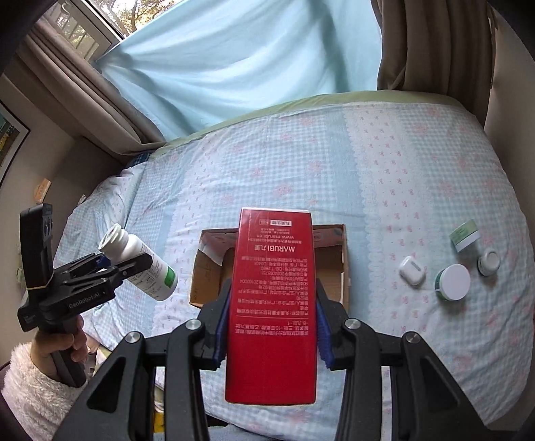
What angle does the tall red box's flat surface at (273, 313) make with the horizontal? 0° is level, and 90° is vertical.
26°

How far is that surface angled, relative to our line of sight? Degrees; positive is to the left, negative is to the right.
-4

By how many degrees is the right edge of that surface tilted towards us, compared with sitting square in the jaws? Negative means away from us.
-3

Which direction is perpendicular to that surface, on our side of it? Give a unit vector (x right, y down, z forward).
[0.05, -0.49, -0.87]

